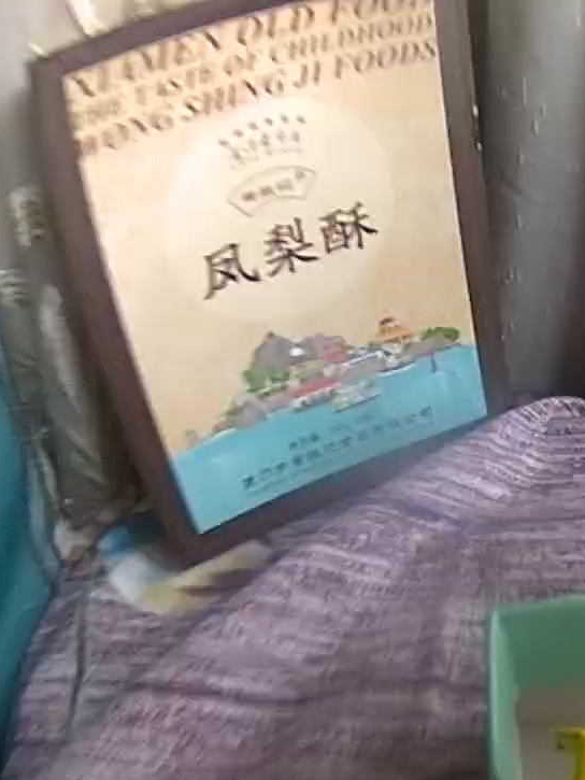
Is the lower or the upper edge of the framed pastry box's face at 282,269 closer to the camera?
the upper edge
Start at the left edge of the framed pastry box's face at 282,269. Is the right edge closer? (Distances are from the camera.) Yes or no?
no
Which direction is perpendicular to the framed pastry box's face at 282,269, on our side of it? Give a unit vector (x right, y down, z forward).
[0.19, 0.28, -0.94]
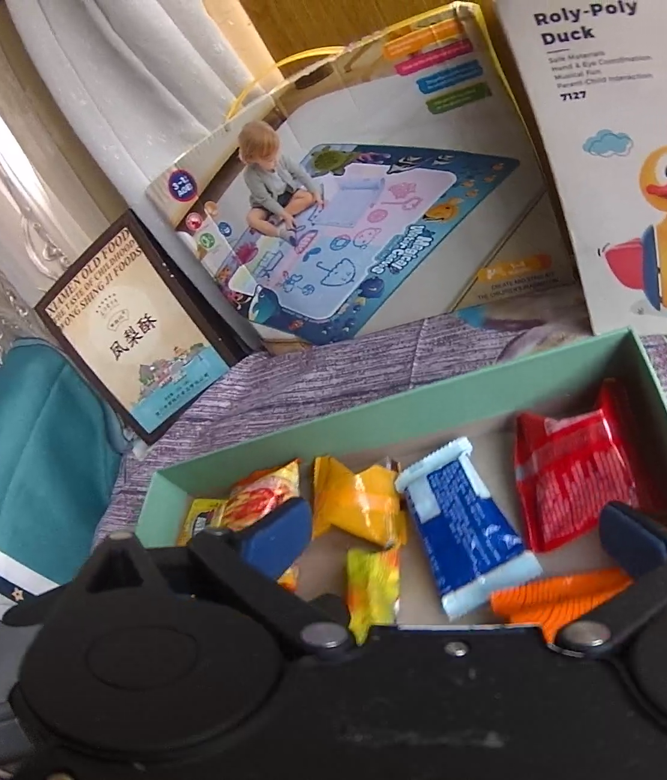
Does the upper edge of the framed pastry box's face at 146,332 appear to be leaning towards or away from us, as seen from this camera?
towards us
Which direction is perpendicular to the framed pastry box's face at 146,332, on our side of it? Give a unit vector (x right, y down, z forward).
[0.13, 0.46, -0.88]
